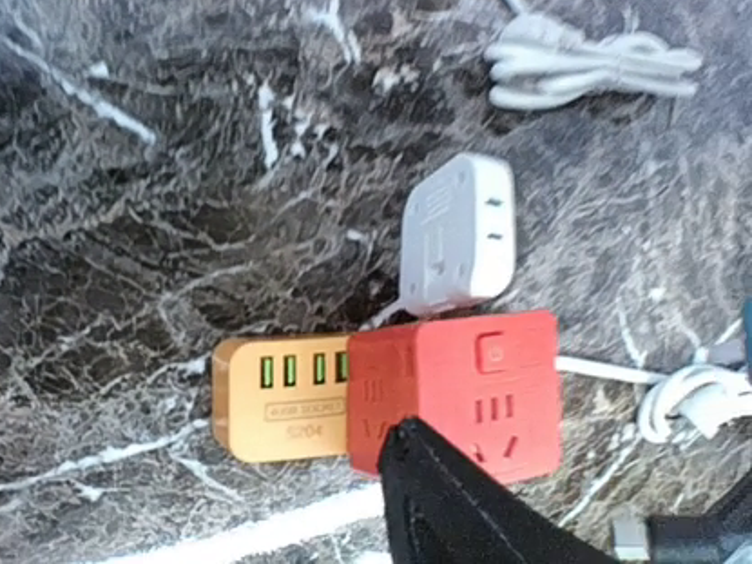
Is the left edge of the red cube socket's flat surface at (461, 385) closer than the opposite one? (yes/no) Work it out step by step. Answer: Normal (right, down, forward): (0.40, -0.12, -0.91)
Result: Yes.
